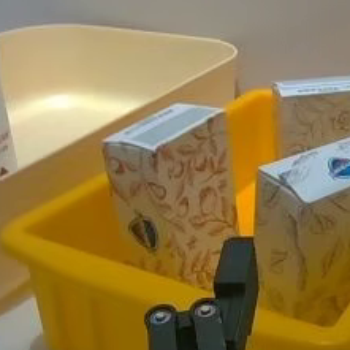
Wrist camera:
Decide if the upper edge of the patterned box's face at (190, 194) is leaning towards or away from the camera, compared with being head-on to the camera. towards
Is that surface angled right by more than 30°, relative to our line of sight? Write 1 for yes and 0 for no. 1
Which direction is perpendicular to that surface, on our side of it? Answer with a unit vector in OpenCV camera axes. (0.76, 0.15, -0.63)
